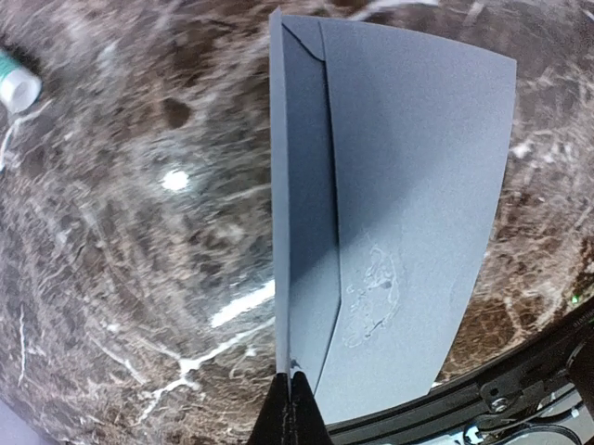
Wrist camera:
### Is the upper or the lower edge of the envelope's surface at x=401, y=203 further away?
the lower edge

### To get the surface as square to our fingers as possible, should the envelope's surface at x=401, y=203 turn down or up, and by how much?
turn it down by 3°

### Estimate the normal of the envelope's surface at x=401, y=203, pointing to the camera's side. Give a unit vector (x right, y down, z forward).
(0.02, 0.38, -0.93)

